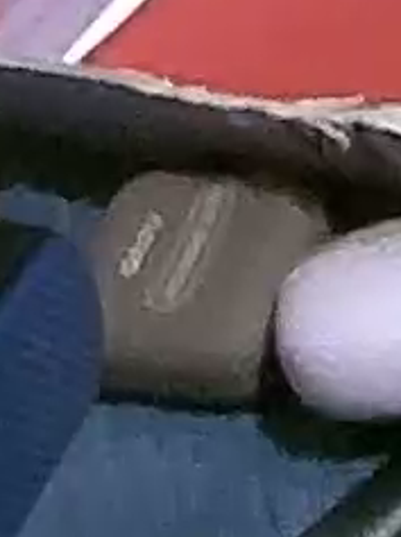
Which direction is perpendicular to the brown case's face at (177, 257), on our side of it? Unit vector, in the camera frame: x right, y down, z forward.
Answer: x=-0.38, y=-0.62, z=-0.69
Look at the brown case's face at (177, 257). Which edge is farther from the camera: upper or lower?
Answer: the upper edge
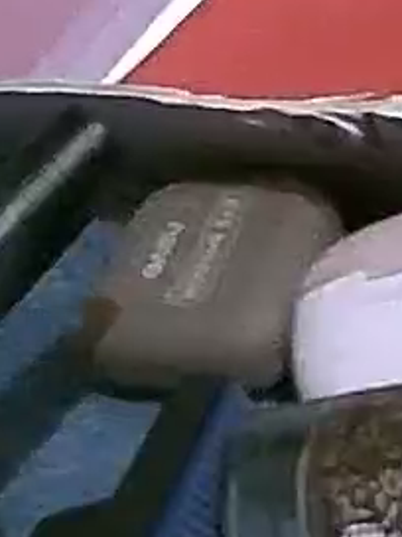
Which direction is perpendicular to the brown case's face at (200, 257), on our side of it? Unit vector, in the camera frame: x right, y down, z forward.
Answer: x=-0.41, y=-0.63, z=-0.65
